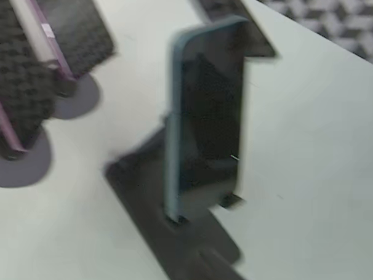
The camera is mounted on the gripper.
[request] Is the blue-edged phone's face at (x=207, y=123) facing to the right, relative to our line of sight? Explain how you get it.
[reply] Normal (right, down, forward): (0.63, 0.44, -0.64)
Result: yes
